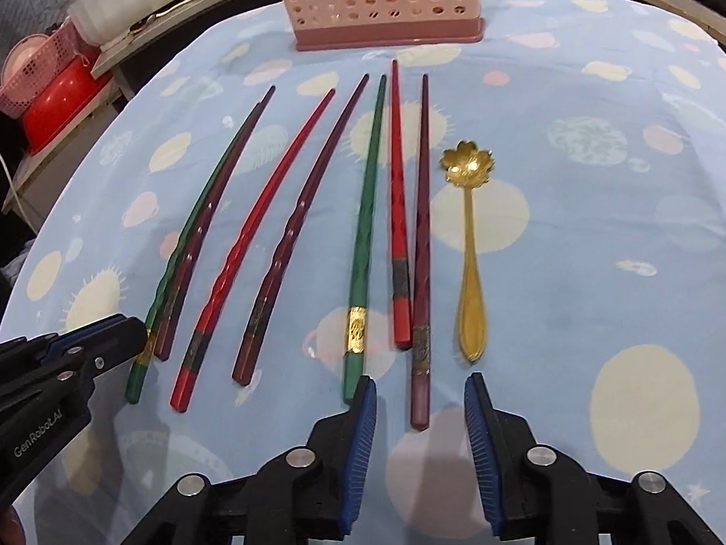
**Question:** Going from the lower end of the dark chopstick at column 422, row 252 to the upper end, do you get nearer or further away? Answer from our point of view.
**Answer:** further away

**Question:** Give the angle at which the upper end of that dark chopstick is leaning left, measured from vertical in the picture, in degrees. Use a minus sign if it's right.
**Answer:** -1

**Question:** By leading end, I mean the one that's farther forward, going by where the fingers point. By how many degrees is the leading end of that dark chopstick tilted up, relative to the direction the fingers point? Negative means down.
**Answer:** 47

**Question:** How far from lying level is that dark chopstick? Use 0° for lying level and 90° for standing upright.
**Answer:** 1 deg

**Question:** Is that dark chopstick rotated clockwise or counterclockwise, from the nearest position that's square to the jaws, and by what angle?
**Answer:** clockwise by 1 deg

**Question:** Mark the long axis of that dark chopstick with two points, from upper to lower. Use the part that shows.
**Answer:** column 425, row 75 and column 420, row 430

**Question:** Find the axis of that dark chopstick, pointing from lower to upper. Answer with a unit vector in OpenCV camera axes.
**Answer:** (0.09, -0.85, 0.52)

